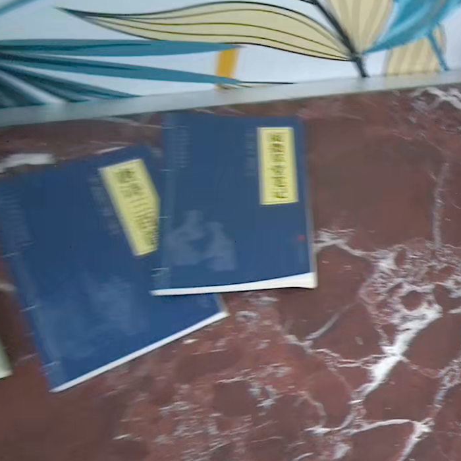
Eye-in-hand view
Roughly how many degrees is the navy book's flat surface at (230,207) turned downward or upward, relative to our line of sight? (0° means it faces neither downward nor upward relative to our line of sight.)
34° upward
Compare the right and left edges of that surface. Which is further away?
the left edge
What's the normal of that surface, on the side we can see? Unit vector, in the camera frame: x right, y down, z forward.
x=-0.21, y=-0.52, z=-0.83
